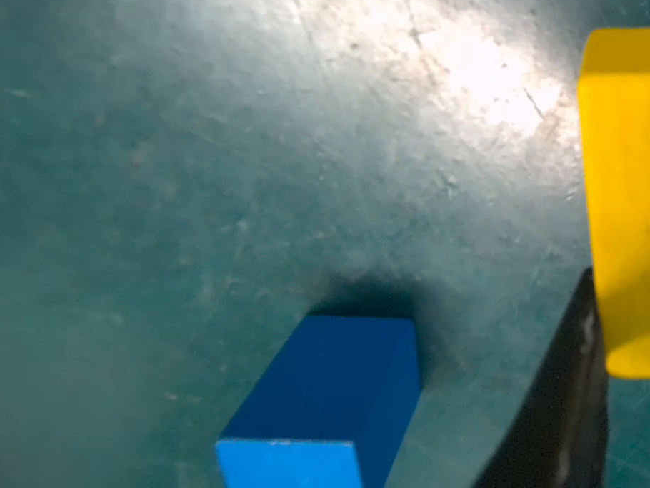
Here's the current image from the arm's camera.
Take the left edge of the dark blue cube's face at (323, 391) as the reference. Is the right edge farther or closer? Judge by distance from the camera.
Closer.

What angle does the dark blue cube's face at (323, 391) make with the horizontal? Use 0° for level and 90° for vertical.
88 degrees.

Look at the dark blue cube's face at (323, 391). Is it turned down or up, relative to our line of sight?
Up.

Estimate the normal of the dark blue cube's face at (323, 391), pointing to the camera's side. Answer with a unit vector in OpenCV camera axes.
(-0.18, -0.76, -0.63)

